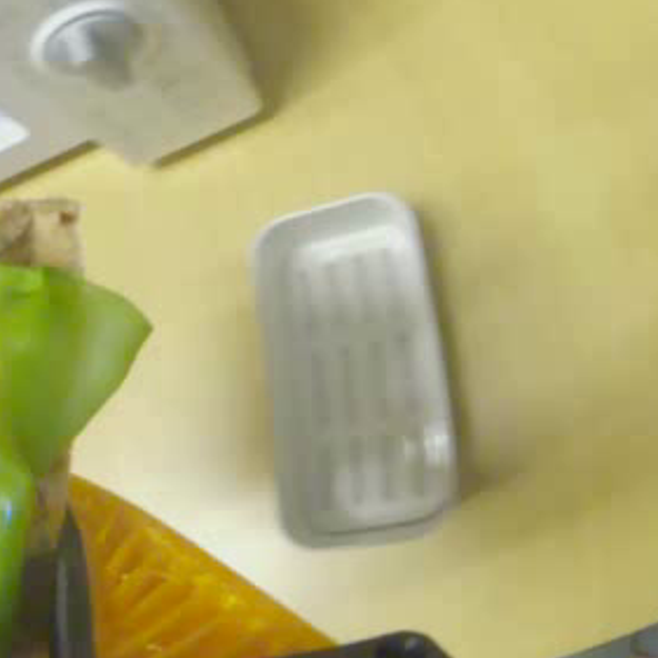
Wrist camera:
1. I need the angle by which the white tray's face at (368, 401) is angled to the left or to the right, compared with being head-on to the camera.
to the left by 3 degrees
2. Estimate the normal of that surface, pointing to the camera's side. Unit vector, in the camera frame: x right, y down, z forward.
x=-0.11, y=-0.07, z=-0.99
